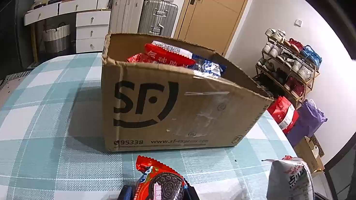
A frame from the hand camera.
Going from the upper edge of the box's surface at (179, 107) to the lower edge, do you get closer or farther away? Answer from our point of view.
Farther away
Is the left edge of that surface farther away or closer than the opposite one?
Closer
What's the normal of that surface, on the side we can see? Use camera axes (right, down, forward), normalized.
[0.29, 0.57, -0.77]
